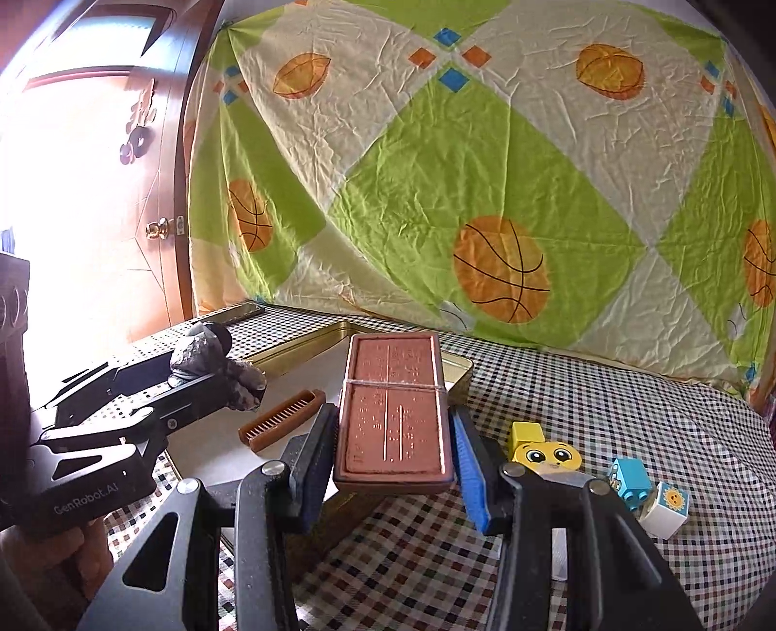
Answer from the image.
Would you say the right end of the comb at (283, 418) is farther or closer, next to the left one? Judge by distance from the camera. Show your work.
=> Ends: right (324, 391); left (243, 445)
Axis, left to right (right, down, forward): (0.51, -0.26, 0.82)
Result: farther
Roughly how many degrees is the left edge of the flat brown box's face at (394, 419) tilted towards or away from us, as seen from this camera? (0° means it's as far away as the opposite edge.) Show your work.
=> Normal (right, down, forward): (-0.07, -0.76, -0.65)
Result: away from us by 4 degrees
